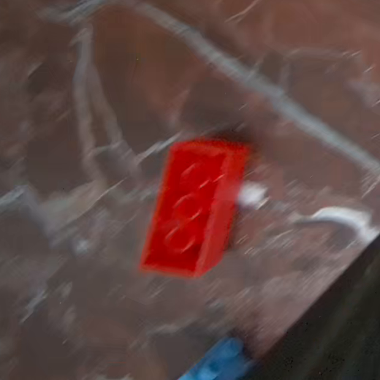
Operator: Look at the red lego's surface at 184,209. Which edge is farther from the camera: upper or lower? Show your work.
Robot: Normal (right, down, forward): x=-0.55, y=0.18, z=-0.82
Result: lower
